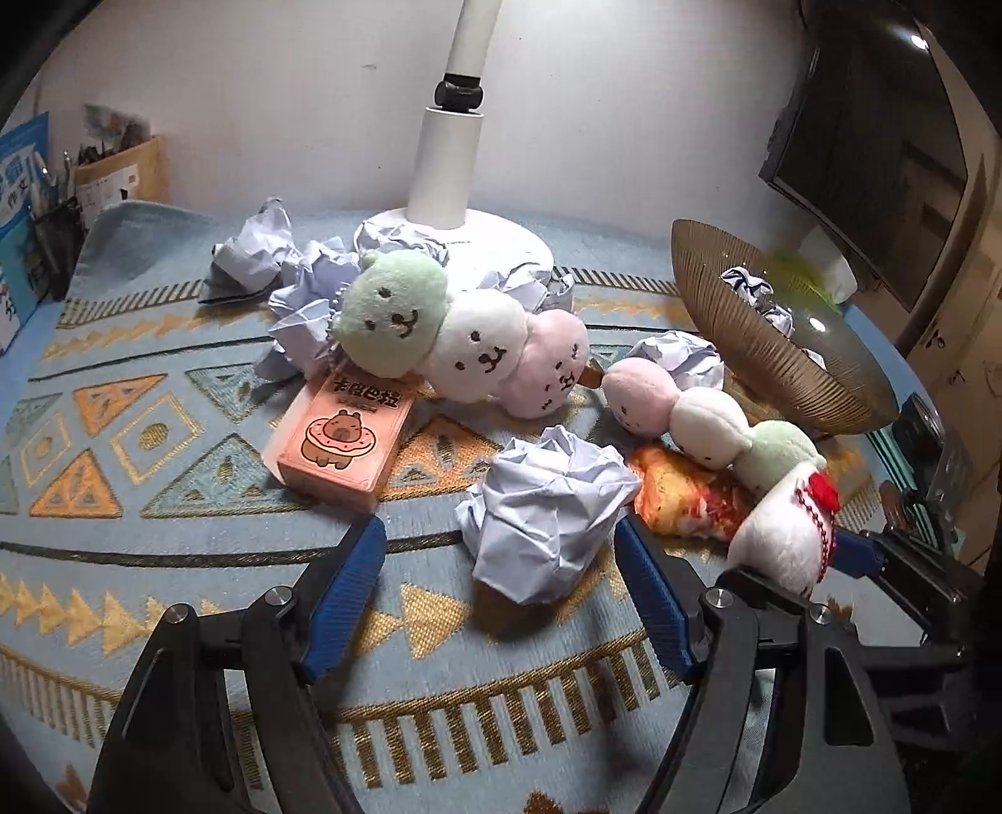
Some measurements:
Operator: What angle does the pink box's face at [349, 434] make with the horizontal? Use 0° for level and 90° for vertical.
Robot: 1 deg
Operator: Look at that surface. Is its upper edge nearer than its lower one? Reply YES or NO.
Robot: NO
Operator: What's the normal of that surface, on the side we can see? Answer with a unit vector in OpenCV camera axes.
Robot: (0.22, -0.66, -0.72)
